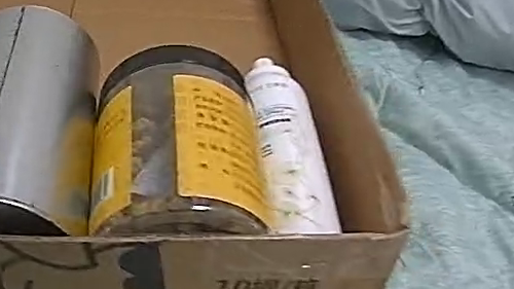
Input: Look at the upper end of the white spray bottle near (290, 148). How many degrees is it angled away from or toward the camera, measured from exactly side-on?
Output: 48° away
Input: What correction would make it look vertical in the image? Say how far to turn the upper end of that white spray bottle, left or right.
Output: turn it 13° right
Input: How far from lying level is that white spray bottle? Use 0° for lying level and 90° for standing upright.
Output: 2°
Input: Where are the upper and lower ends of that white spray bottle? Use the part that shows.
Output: (266, 56) and (310, 241)
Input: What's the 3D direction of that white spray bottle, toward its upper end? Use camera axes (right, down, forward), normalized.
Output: x=-0.12, y=-0.66, z=0.74
